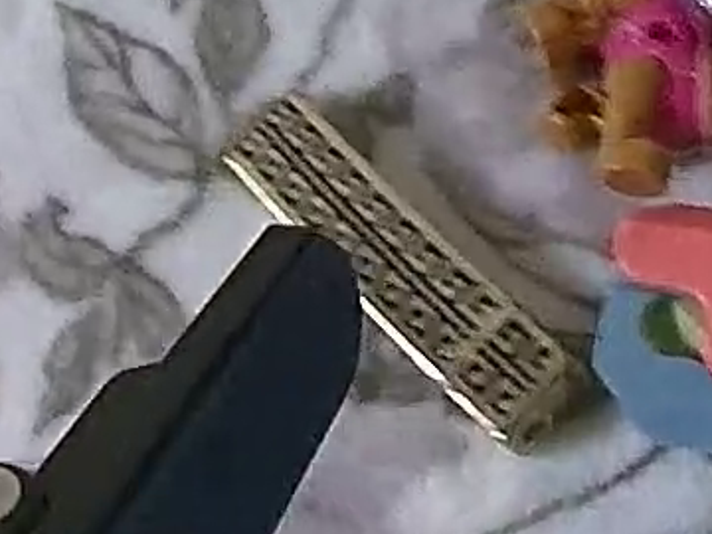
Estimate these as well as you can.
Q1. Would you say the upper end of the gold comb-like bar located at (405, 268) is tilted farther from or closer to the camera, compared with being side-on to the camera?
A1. farther from the camera

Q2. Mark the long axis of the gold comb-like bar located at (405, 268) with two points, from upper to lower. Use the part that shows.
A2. (260, 109) and (559, 419)

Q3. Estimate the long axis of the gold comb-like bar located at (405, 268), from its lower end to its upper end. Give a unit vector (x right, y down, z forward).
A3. (-0.61, -0.65, 0.46)

